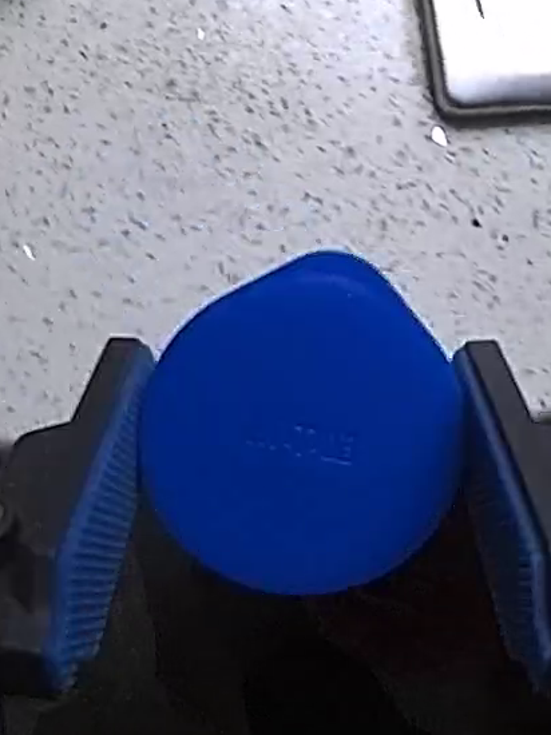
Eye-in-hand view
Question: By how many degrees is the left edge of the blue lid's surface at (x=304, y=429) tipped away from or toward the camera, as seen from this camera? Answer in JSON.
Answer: {"direction": "none", "degrees": 0}

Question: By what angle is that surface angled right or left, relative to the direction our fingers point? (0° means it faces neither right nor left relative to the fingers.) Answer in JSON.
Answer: {"direction": "left", "degrees": 2}

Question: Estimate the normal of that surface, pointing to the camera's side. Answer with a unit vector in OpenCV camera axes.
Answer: [-0.04, -0.04, -1.00]

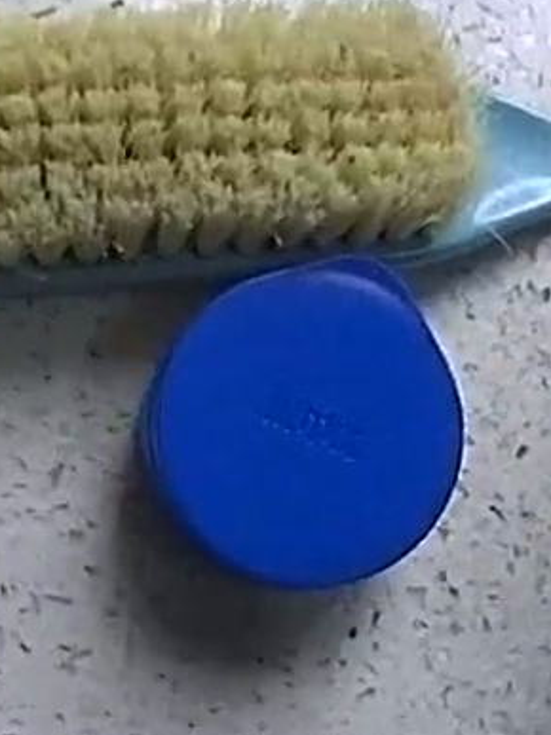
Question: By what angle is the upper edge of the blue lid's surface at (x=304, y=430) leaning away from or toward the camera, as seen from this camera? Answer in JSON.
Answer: {"direction": "away", "degrees": 7}

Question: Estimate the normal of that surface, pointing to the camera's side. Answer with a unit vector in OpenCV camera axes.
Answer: [0.21, -0.18, -0.96]

